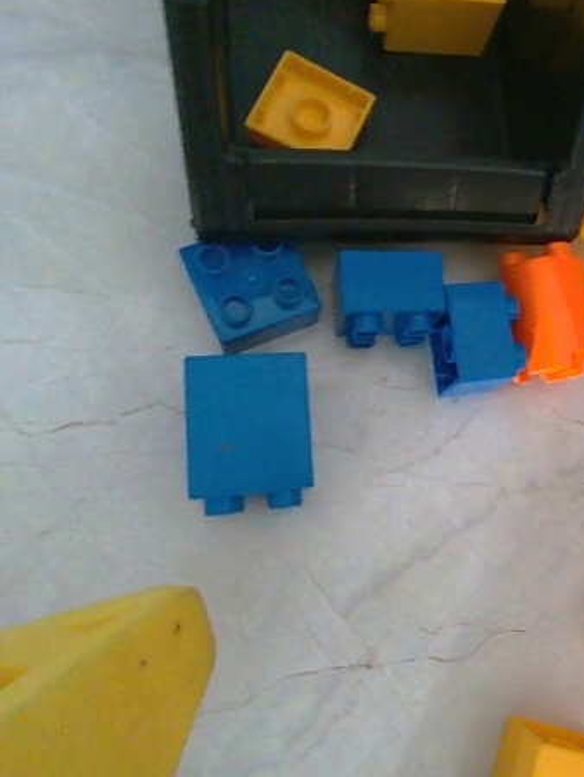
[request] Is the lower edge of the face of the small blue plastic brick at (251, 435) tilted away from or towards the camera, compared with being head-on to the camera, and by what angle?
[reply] 6° towards the camera
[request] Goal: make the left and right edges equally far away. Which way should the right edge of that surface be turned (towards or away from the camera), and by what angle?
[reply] turn it 3° away from the camera
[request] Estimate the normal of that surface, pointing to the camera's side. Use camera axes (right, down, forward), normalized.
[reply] [0.00, -0.17, -0.99]
